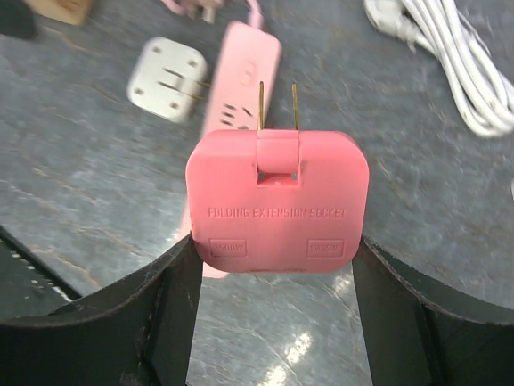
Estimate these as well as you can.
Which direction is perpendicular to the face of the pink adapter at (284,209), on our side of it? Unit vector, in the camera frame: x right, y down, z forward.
[-0.05, 0.39, -0.92]

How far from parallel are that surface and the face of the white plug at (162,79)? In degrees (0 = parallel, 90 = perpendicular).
28°

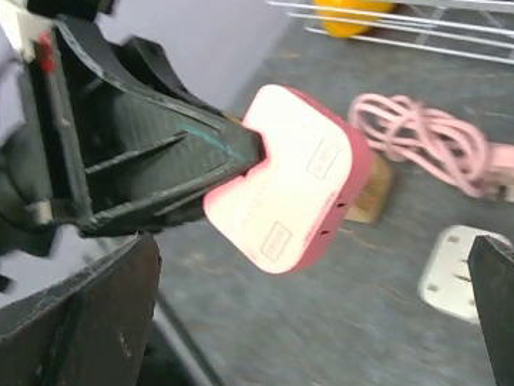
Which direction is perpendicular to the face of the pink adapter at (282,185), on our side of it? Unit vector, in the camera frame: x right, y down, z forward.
[-0.64, -0.01, -0.77]

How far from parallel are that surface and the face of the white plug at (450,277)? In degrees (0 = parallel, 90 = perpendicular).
29°

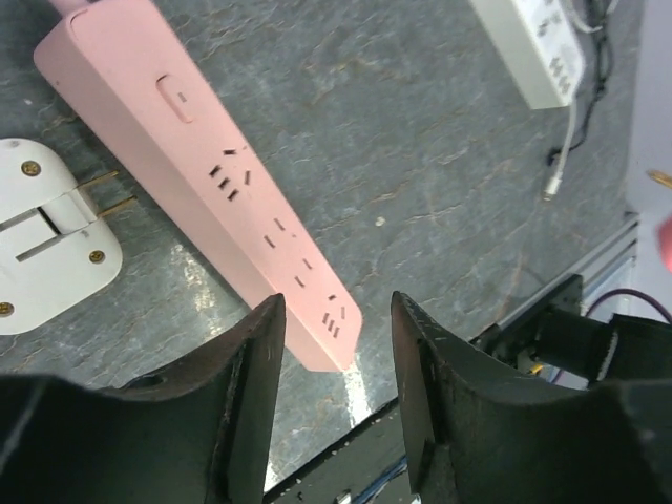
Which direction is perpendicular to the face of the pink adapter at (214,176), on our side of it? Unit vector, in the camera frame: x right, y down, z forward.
[0.83, -0.13, -0.54]

